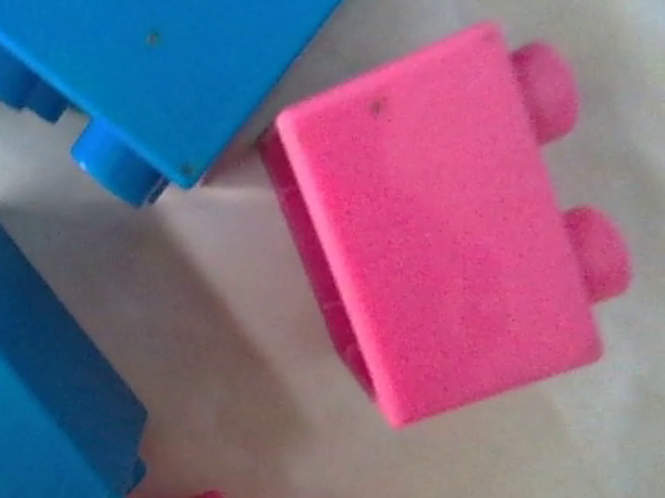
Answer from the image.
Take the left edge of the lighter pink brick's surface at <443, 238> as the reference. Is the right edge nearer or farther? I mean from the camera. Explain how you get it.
Normal (right, down, forward): (0.16, 0.07, -0.98)
Result: Farther
